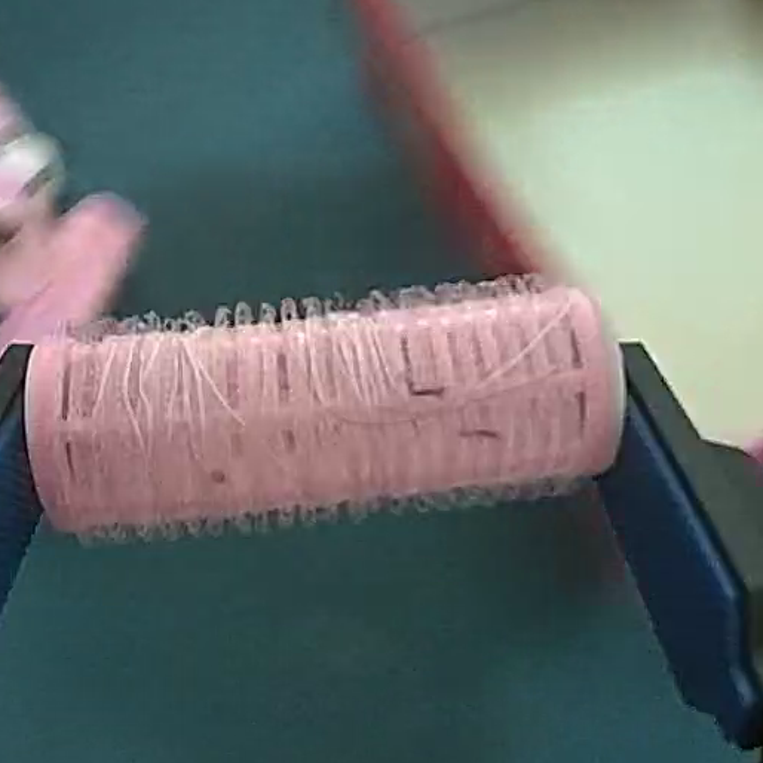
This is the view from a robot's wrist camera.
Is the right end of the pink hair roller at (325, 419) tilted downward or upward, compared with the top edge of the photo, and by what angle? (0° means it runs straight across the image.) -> 7 deg upward
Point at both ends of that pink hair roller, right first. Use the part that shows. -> (621, 370) and (26, 445)
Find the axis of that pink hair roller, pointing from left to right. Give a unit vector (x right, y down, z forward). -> [0.99, -0.14, 0.04]
